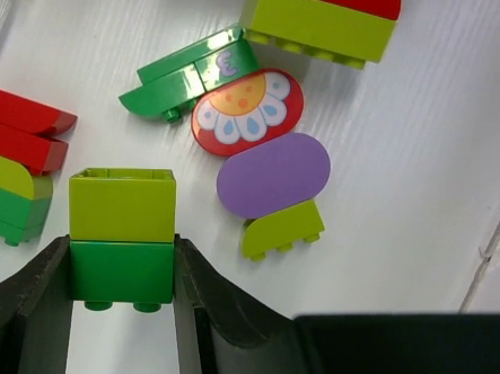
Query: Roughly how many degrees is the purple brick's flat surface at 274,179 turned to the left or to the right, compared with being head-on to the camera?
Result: to the right by 6 degrees
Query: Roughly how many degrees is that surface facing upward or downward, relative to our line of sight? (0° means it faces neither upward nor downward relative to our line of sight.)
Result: downward by 2 degrees
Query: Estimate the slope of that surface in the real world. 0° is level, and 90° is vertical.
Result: 1 degree
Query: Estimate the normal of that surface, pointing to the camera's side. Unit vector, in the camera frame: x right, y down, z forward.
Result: (0.06, 0.06, -1.00)
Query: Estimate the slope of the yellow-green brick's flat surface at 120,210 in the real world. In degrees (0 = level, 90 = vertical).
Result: 11 degrees
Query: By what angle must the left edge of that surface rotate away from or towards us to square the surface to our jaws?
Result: turn it towards us by 2 degrees
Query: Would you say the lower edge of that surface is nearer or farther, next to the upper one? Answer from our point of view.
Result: farther
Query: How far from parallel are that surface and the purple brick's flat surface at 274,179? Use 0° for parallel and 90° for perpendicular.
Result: 10 degrees
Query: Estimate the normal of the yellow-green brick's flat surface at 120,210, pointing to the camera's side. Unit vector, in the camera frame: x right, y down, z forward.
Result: (0.20, 0.17, -0.97)
